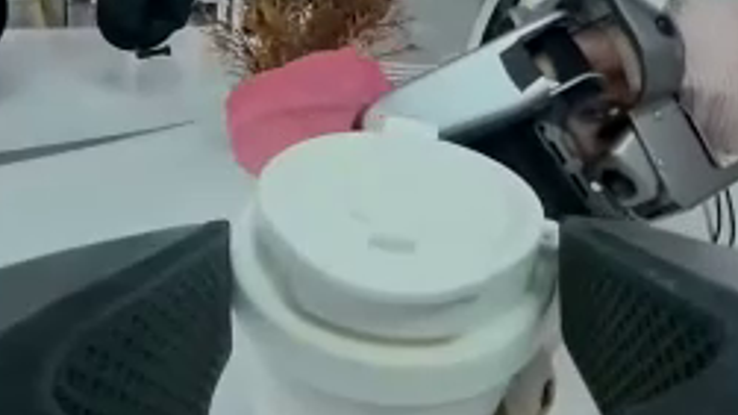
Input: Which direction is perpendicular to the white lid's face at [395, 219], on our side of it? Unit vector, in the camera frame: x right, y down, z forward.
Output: (0.10, -0.79, -0.60)
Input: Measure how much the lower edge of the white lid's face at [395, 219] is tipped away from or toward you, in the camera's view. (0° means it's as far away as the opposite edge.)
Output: Toward me by 52 deg.
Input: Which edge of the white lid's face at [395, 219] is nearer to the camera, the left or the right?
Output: The left edge.
